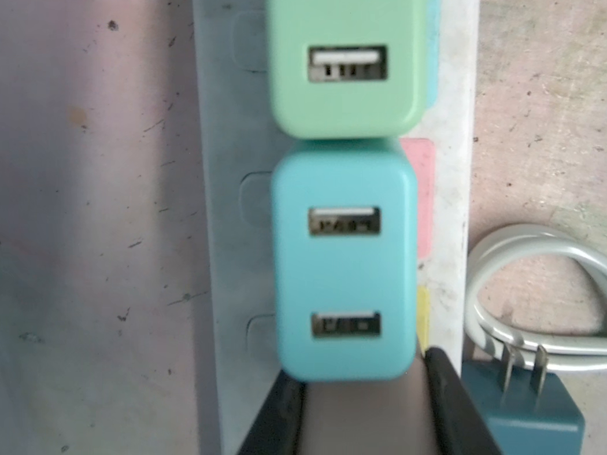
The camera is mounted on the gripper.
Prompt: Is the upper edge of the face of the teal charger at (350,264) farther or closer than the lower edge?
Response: closer

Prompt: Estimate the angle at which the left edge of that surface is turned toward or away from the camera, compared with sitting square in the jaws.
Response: toward by 1 degree

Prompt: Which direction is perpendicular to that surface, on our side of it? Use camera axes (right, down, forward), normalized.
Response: [-0.12, 0.34, -0.93]

